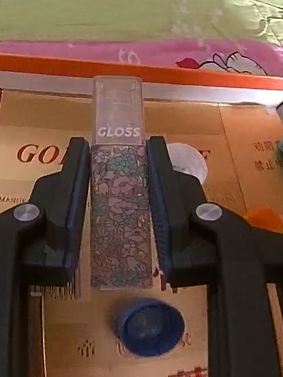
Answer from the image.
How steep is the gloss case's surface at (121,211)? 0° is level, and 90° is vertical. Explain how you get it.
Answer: Normal (right, down, forward): (0.14, -0.24, -0.96)
Up: (0.25, -0.32, -0.91)
Result: 8°
